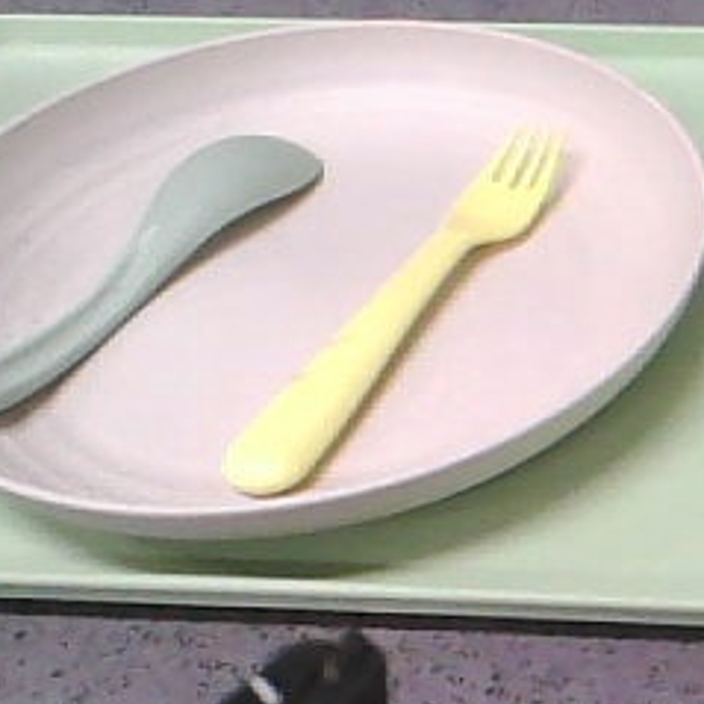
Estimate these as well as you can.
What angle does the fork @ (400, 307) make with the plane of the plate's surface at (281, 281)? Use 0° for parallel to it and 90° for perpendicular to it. 0 degrees
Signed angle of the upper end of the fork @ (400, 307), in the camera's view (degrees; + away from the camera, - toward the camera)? 40
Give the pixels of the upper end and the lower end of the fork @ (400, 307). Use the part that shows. (553, 132) and (240, 489)
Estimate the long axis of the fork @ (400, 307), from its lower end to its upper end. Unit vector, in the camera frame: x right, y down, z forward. (0.53, -0.62, 0.59)
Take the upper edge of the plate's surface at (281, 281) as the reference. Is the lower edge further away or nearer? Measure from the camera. nearer
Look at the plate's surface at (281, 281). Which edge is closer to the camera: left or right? the right edge
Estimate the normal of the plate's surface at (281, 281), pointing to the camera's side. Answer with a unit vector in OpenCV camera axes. (-0.17, -0.75, -0.64)
